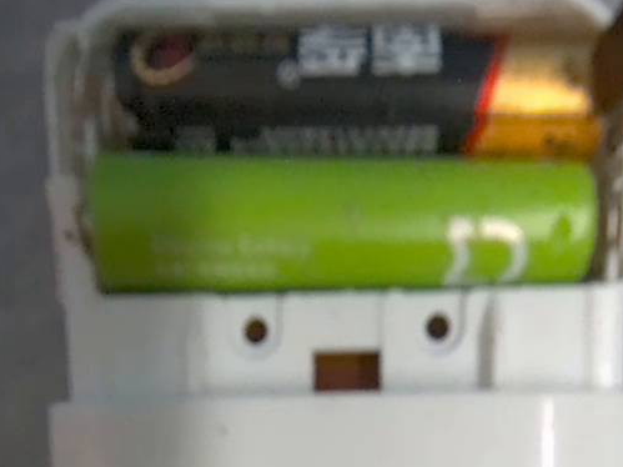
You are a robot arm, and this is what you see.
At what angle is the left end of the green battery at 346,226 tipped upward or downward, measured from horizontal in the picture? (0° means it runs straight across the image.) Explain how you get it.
Ends: left 88,229; right 601,223
Result: 1° down
